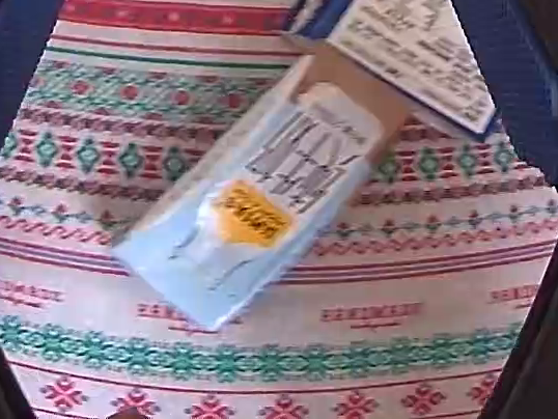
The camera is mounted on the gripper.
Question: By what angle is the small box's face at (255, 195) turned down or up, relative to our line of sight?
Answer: down by 2 degrees

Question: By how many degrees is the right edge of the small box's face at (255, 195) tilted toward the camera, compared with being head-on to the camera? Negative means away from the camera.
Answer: -6

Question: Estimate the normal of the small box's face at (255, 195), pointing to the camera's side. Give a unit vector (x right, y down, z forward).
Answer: x=0.15, y=0.06, z=-0.99

